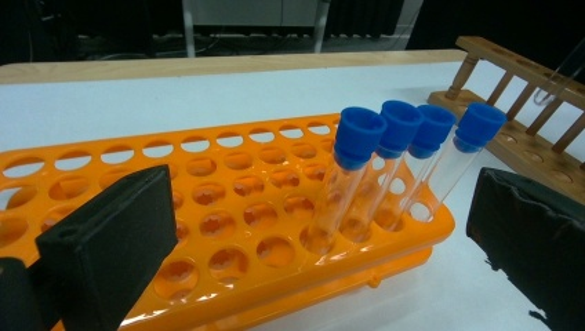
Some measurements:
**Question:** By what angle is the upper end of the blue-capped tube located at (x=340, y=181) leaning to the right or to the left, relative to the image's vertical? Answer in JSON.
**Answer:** {"direction": "right", "degrees": 21}

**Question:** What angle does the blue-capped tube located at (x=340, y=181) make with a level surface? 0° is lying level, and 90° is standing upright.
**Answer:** 86°

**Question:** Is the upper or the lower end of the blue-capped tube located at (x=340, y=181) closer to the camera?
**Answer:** upper

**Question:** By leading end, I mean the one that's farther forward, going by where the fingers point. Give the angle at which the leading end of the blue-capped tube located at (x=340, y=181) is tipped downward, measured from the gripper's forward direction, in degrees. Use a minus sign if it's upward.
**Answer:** 61

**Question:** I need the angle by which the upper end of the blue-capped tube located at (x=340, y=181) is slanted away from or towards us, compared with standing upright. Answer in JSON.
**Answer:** {"direction": "towards", "degrees": 4}

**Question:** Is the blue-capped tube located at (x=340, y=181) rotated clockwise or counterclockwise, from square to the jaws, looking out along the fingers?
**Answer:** CW

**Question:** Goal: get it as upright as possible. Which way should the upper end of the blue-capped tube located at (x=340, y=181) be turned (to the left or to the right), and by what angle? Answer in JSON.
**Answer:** {"turn": "left", "degrees": 1}

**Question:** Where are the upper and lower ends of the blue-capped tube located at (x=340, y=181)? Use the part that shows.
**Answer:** (x=367, y=109) and (x=313, y=252)

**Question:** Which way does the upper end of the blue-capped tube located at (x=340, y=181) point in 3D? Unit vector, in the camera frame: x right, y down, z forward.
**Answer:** [0.13, -0.68, -0.72]

